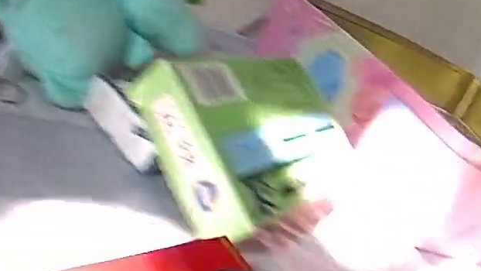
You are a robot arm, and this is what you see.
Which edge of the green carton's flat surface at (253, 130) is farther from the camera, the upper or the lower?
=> Upper.
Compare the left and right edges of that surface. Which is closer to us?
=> Left.
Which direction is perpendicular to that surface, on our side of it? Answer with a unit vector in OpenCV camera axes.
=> [0.70, -0.47, -0.55]
